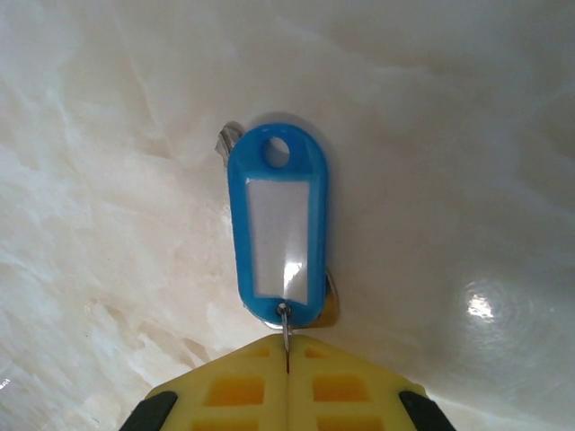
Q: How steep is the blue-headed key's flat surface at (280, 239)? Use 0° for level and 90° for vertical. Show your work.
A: Normal (right, down, forward): (-0.32, 0.41, -0.86)
Up: (-0.40, 0.42, -0.81)
Result: 6 deg
